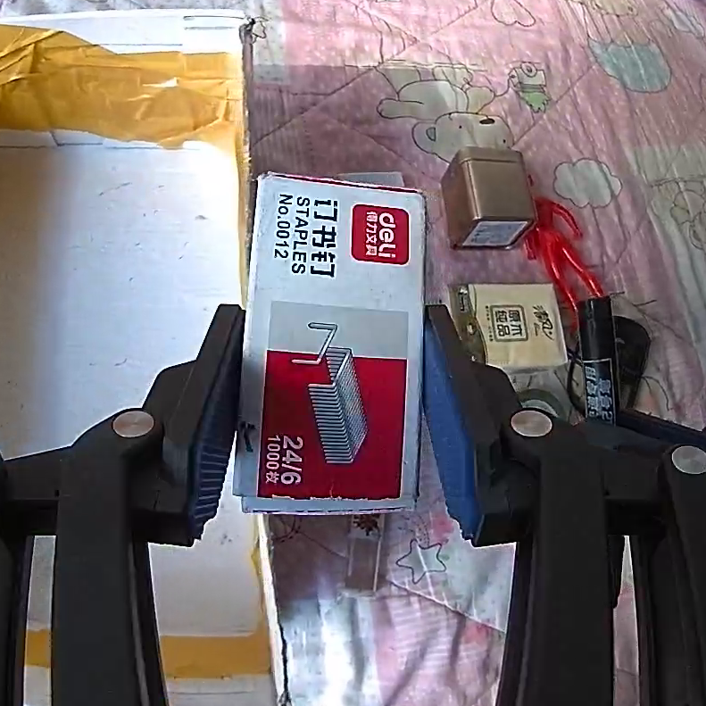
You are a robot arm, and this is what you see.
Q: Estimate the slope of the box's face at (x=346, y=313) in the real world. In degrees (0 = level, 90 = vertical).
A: 11°
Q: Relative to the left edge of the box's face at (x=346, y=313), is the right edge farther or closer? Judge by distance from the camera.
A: farther
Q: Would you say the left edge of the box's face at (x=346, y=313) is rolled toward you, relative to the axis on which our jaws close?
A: yes
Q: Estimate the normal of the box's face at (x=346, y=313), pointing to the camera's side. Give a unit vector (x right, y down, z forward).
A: (0.25, -0.04, -0.97)
